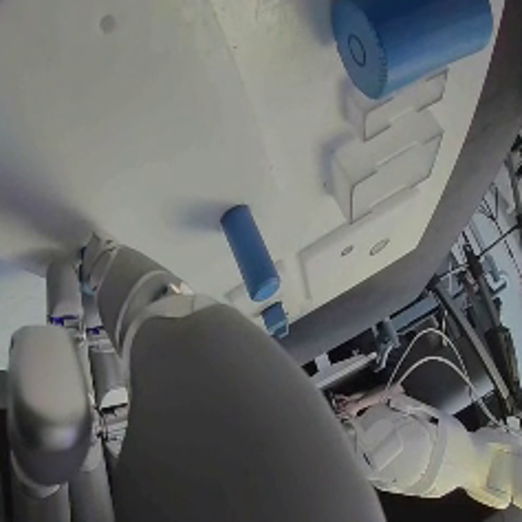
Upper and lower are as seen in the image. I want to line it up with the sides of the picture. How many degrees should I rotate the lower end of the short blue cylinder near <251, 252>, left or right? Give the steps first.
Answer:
Ends: lower <269, 296>; upper <231, 208>
Result: turn it 23° left
